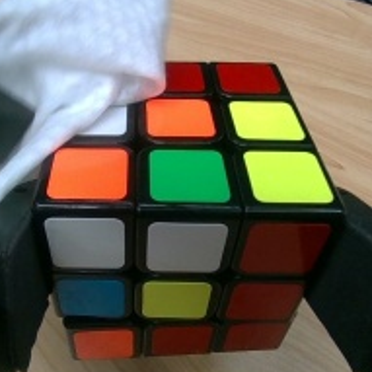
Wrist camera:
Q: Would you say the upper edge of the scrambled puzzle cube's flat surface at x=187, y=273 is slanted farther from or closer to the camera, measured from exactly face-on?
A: Closer to the camera.
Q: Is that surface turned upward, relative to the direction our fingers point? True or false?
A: False.
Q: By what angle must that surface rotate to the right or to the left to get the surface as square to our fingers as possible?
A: Turn it 1 deg to the left.
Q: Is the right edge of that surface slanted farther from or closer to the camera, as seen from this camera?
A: Farther from the camera.
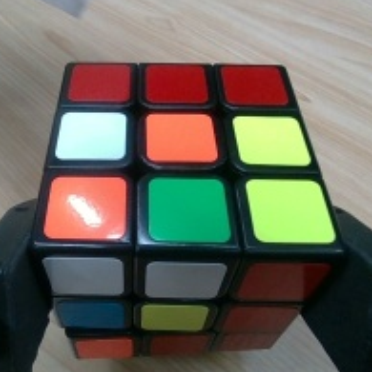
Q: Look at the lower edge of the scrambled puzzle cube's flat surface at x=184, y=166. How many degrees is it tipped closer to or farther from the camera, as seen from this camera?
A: 38 deg closer to the camera.
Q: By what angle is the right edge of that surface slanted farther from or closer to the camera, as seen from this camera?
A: 9 deg farther from the camera.
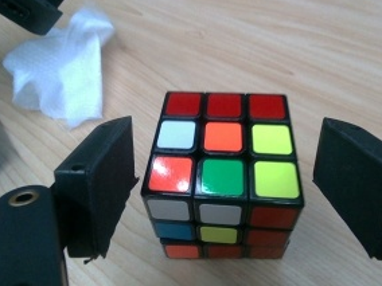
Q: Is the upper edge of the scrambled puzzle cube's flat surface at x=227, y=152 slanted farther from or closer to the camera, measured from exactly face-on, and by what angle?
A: 35 deg farther from the camera.
